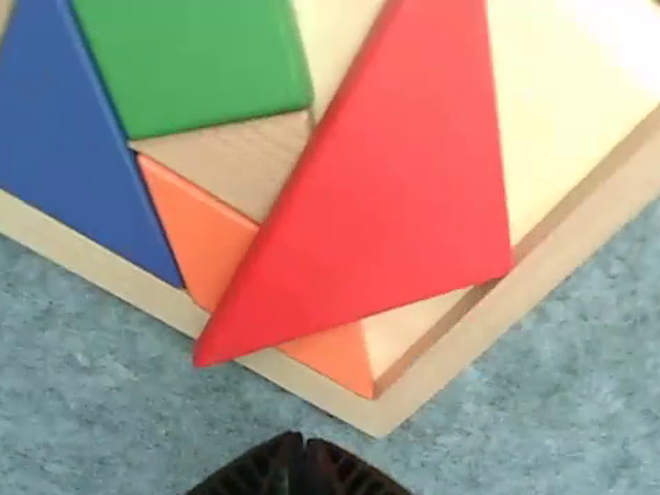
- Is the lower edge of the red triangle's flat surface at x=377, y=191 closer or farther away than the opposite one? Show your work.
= Normal (right, down, forward): [0.02, 0.46, -0.89]
Result: farther away
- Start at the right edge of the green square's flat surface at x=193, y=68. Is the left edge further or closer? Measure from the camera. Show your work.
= Normal (right, down, forward): [-0.10, 0.48, -0.87]
Result: further
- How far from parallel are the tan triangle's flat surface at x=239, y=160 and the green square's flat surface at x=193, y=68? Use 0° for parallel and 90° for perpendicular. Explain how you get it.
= Normal (right, down, forward): [-0.05, 0.50, -0.87]
Other normal: [-0.10, 0.48, -0.87]
Result: 3°
